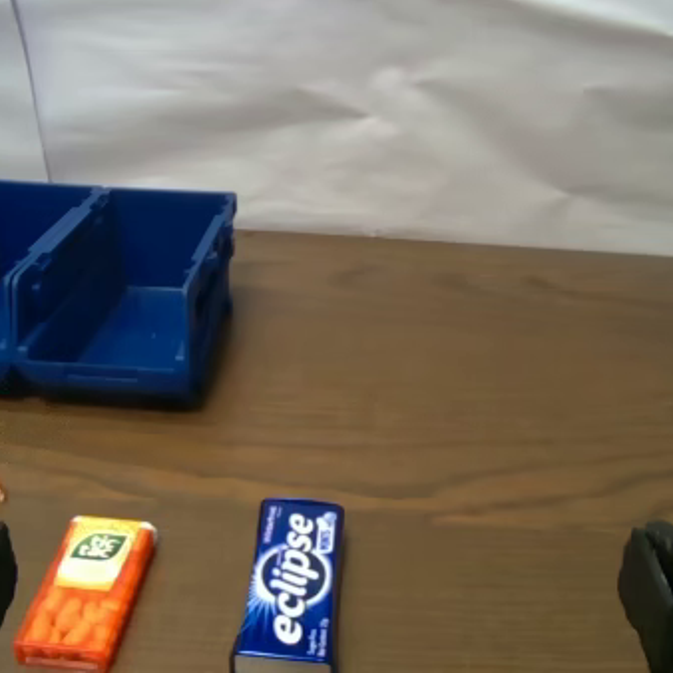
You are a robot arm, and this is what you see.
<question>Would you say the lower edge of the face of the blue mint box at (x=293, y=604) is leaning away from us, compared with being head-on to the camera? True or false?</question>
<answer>False.</answer>
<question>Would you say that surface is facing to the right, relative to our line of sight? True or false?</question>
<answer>True.</answer>
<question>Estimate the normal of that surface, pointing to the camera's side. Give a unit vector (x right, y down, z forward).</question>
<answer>x=0.17, y=-0.76, z=-0.62</answer>
